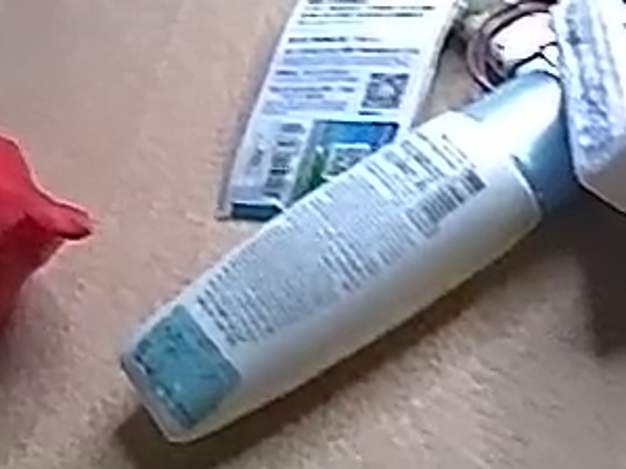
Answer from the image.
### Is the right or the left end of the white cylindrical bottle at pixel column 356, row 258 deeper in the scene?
the right end

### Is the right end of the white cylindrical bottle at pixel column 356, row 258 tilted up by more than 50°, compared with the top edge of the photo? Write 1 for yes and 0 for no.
0

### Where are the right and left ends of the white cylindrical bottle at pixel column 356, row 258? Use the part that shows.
column 579, row 112 and column 138, row 409

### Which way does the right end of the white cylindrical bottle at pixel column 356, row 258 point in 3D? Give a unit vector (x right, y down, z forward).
[0.83, -0.54, 0.14]

